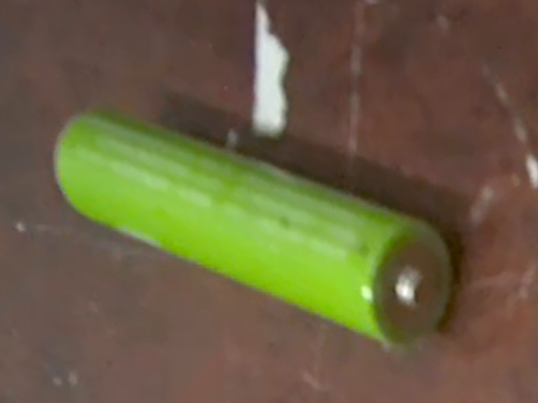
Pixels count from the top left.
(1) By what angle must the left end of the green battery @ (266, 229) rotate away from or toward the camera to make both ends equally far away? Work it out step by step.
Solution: Ends: left (56, 145); right (448, 302)
Axis, right to left (right, down, forward): [-0.66, -0.20, 0.73]
Result: Turn it 48° toward the camera.
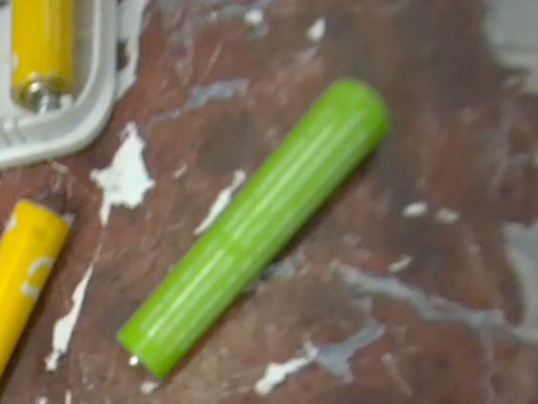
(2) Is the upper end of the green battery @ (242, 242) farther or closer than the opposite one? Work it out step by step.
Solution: Ends: upper (378, 93); lower (136, 358)
Axis, lower to upper (right, down, forward): [0.66, -0.71, 0.27]
Result: Farther.
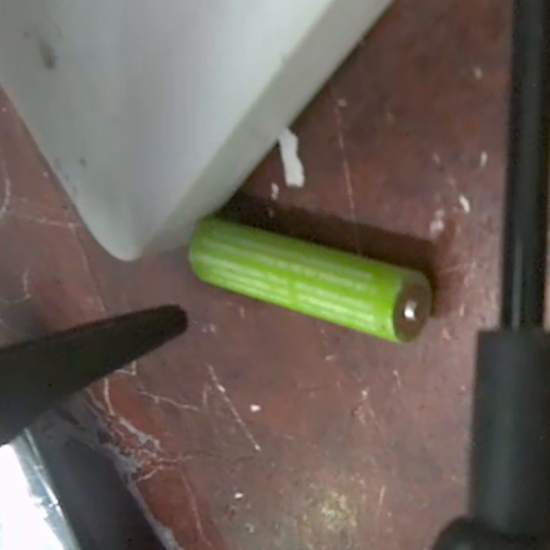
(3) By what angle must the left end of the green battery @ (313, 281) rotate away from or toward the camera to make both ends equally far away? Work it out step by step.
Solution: Ends: left (189, 245); right (429, 315)
Axis, right to left (right, down, forward): [-0.71, -0.19, 0.68]
Result: Turn it 41° toward the camera.
